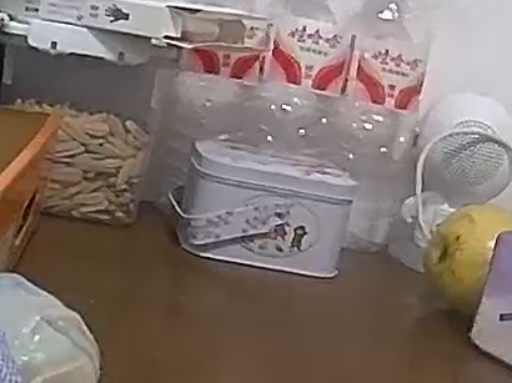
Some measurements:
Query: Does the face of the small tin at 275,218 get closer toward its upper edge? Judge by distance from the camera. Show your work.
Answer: Normal (right, down, forward): x=0.21, y=0.18, z=-0.96
Result: Yes.
